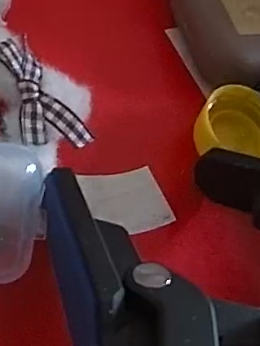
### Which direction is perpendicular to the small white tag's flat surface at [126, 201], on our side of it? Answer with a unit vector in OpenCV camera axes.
(0.39, -0.43, -0.81)

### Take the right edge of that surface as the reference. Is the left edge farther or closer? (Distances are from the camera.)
Closer

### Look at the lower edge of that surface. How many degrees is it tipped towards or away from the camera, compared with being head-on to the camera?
Towards by 24°

